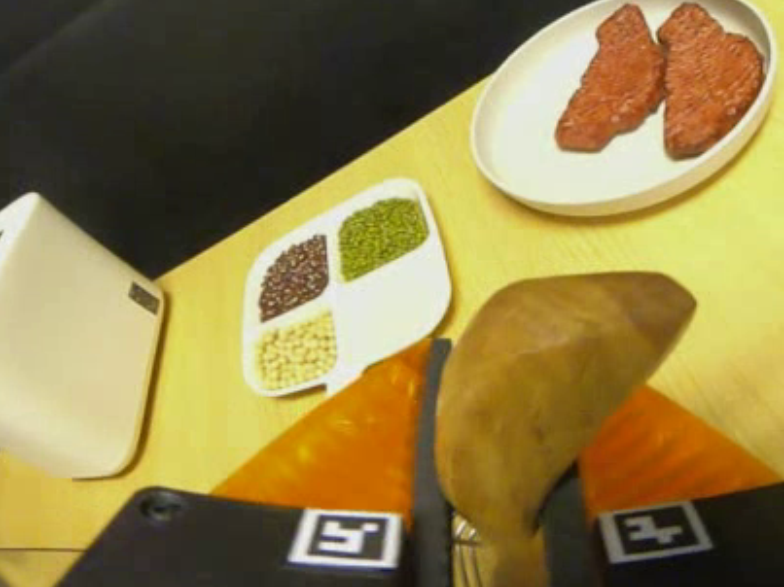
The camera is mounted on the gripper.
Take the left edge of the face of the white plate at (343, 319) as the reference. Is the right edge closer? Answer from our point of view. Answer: Yes.
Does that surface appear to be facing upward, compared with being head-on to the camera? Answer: Yes.
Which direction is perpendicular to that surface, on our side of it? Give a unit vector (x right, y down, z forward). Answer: [-0.57, -0.49, -0.66]
